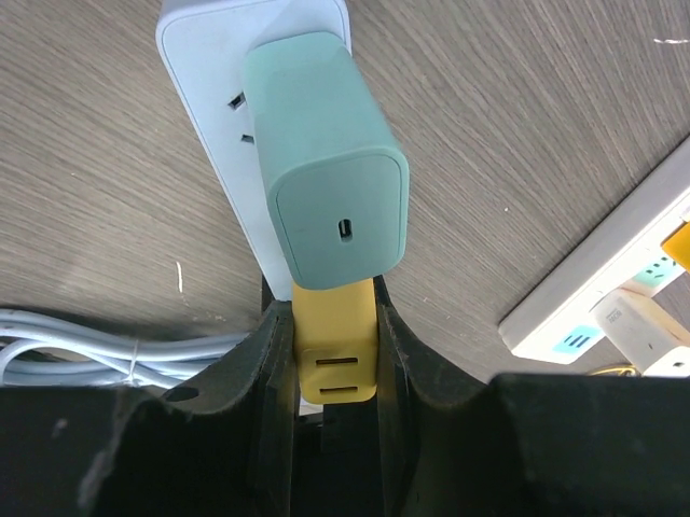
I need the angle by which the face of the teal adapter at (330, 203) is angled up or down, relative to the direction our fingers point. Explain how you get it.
Normal (right, down, forward): (0.17, 0.69, -0.71)
Fingers: (-0.01, -0.77, 0.64)
Result: 6° up
